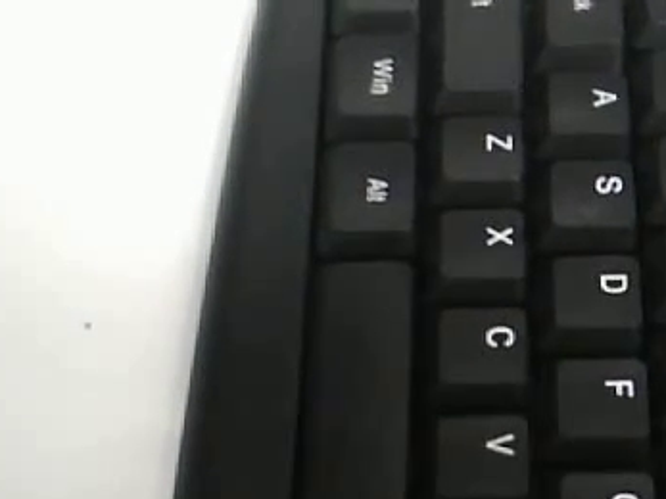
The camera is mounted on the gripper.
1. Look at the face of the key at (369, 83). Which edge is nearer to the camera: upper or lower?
The lower edge.
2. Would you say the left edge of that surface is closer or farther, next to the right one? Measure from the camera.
Farther.
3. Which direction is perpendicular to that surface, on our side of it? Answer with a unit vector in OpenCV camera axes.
[-0.22, -0.52, -0.82]
